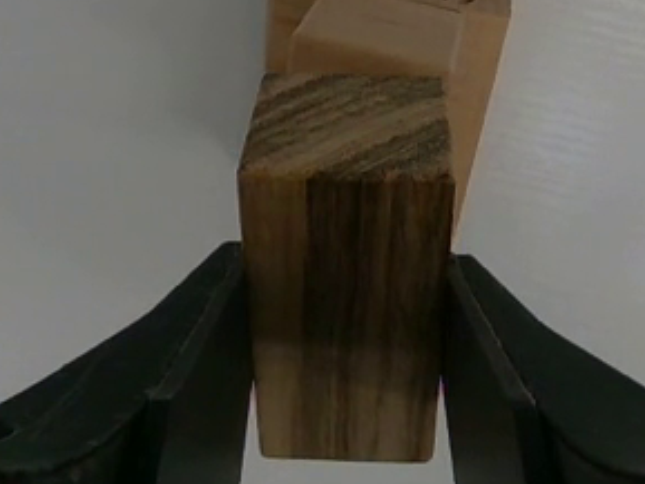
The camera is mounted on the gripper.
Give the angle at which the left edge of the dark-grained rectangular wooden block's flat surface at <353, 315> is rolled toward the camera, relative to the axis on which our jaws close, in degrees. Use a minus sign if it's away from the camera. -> -3
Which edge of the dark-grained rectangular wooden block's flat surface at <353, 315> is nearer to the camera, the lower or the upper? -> Upper
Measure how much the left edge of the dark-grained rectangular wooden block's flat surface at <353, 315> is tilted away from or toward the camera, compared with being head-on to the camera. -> 3° away
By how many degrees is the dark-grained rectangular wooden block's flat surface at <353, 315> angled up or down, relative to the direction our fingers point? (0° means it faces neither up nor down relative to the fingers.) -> 20° up
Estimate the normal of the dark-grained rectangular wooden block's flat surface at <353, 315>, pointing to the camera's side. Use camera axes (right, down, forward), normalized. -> (-0.07, 0.59, -0.80)
